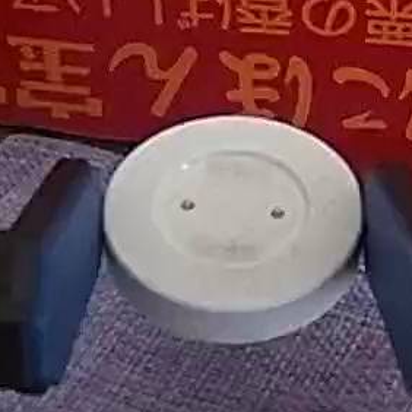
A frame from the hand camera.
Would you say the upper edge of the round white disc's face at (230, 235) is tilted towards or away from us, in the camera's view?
Away from us.
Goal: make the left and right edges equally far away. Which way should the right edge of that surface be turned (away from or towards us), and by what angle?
Turn it away from us by 5°.
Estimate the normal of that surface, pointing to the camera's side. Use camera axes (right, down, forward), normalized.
[-0.08, -0.61, -0.79]
